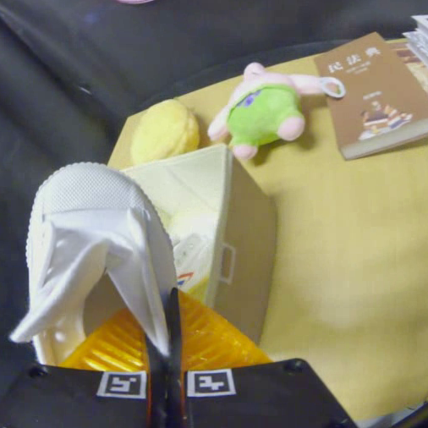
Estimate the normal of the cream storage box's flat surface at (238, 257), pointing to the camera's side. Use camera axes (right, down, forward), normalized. [0.88, -0.09, -0.46]
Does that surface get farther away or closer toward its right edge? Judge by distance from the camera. farther away
